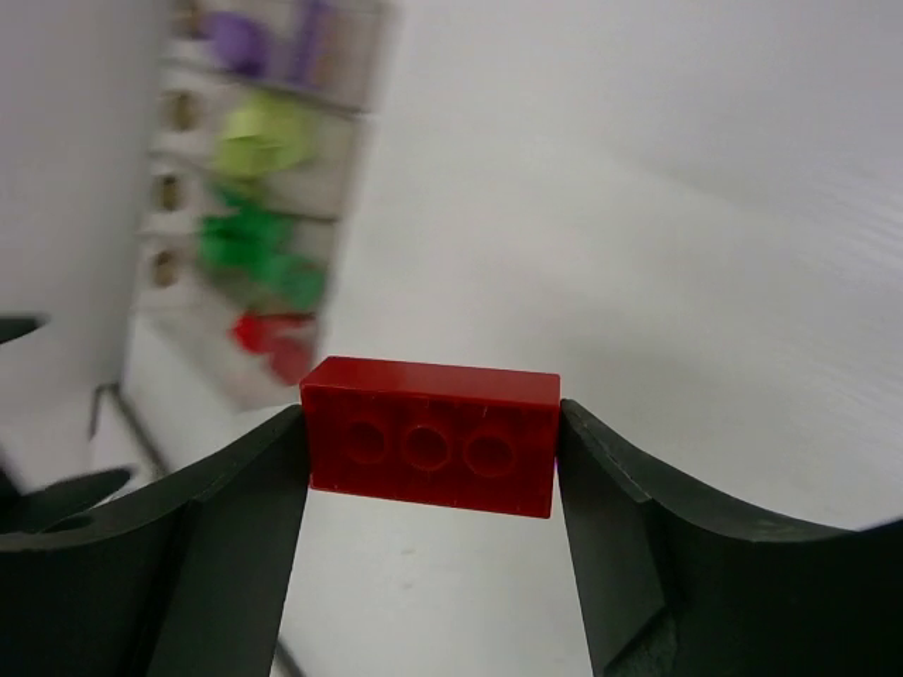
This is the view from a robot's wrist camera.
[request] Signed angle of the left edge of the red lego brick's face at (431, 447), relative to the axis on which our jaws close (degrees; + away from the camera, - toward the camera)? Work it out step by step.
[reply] Normal (right, down, forward): x=-0.16, y=0.32, z=-0.93
Line between the fingertips: x=1.00, y=-0.01, z=-0.01
Result: 9
